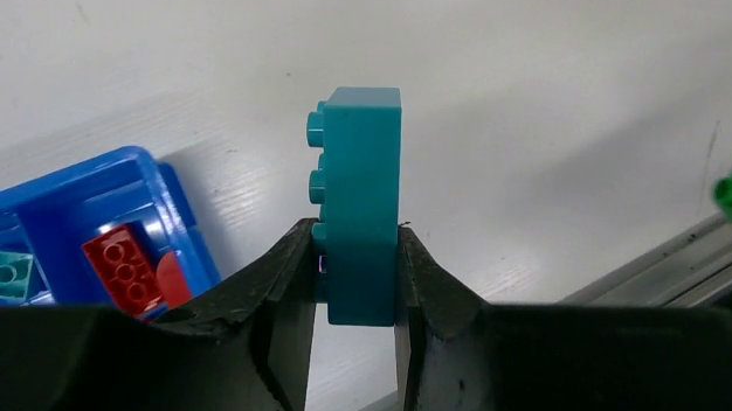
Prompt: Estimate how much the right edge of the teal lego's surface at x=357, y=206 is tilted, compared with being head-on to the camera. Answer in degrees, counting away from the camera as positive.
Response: -6

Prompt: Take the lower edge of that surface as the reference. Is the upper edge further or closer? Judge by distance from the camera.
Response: closer

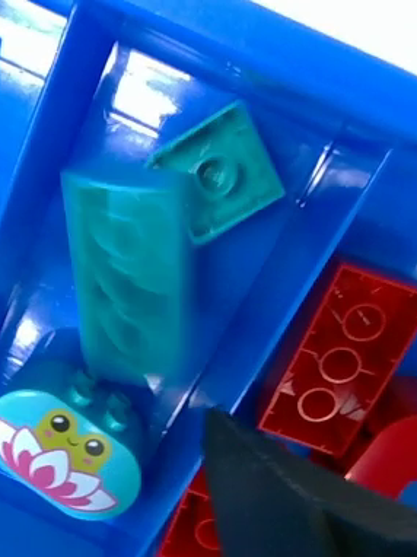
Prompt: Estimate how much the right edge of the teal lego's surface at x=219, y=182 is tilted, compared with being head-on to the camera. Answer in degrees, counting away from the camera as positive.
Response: -1

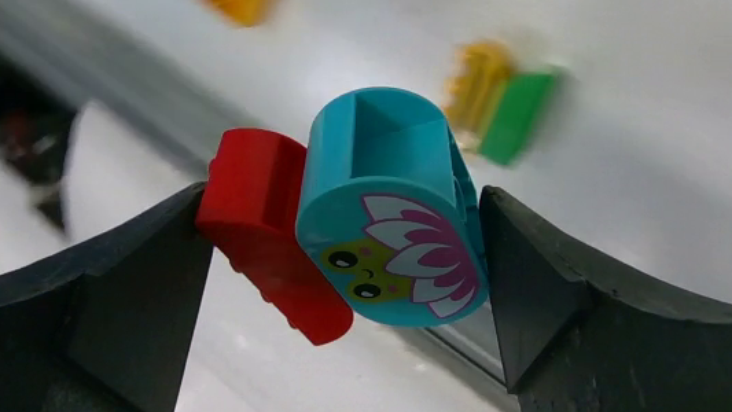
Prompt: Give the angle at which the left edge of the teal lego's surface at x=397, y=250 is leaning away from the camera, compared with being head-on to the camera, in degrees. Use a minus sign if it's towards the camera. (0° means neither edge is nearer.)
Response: -4

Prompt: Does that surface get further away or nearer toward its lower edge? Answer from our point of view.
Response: further away

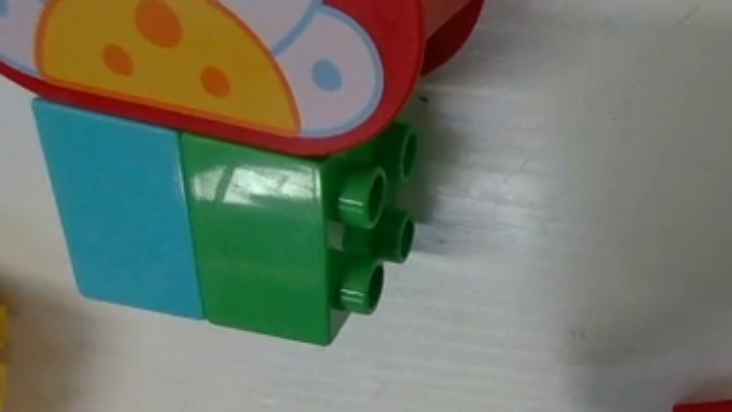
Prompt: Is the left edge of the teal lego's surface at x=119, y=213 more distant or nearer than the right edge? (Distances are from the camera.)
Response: more distant

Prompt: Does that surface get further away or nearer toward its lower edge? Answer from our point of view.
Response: further away

